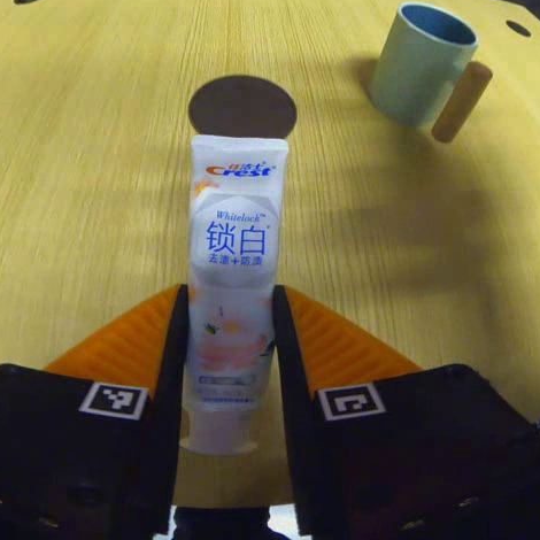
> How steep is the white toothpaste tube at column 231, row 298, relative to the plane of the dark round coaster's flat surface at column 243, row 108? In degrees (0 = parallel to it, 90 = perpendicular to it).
25°
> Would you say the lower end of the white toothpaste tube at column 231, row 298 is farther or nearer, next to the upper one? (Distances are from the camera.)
farther
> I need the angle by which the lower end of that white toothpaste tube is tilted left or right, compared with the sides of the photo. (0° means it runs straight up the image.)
left by 3°
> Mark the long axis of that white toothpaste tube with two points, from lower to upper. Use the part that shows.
column 222, row 454 and column 239, row 136
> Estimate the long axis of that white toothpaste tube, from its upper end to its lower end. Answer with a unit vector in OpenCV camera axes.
x=-0.04, y=0.99, z=0.16
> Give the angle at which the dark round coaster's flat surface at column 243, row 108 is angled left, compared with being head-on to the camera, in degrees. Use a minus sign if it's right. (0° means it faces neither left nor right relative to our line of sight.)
-4
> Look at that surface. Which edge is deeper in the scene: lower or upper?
the upper edge
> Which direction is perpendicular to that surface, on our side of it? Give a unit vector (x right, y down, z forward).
x=0.12, y=-0.27, z=-0.96
